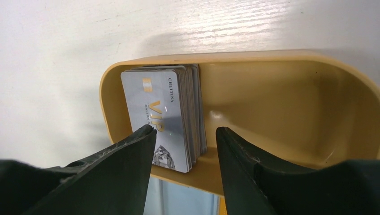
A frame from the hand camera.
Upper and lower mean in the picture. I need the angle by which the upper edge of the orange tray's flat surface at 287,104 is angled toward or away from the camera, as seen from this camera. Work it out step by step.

Normal (right, down, forward): (-0.46, 0.34, -0.82)
Result: Toward by 19 deg.

